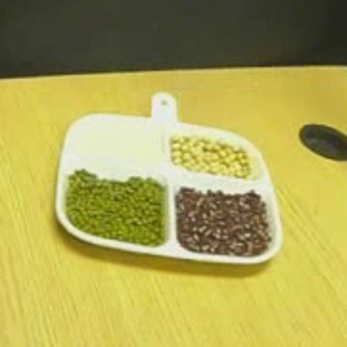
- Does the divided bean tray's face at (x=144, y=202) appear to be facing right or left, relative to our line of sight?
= Right.
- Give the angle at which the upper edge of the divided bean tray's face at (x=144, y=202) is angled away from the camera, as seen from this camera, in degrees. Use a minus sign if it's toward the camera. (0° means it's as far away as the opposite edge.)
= 48
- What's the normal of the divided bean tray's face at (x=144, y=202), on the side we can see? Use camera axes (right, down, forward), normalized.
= x=0.19, y=-0.76, z=-0.61
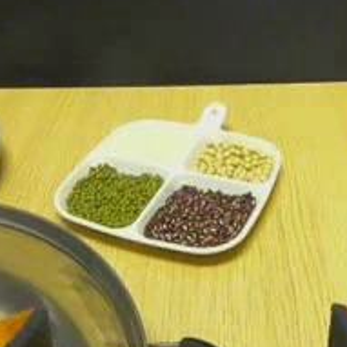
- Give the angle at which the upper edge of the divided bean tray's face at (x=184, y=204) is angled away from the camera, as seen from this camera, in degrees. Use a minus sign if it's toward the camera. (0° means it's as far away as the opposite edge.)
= 48
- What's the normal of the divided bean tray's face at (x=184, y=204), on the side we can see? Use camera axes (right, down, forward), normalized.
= x=-0.09, y=-0.78, z=-0.62
